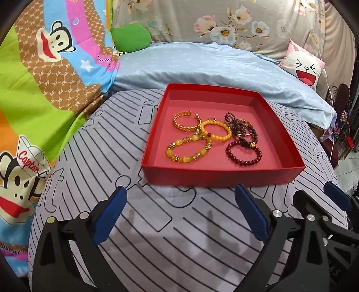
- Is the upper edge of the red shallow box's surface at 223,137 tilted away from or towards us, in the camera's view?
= Away.
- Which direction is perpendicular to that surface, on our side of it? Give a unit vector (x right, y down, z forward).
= x=0.00, y=-0.66, z=-0.75
